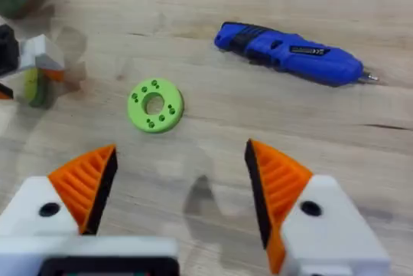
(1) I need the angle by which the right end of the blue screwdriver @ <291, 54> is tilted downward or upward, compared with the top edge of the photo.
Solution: downward by 16 degrees
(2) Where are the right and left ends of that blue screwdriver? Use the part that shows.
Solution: <378, 79> and <216, 32>
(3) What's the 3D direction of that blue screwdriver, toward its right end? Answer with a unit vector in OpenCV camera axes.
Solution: (0.89, 0.39, -0.22)
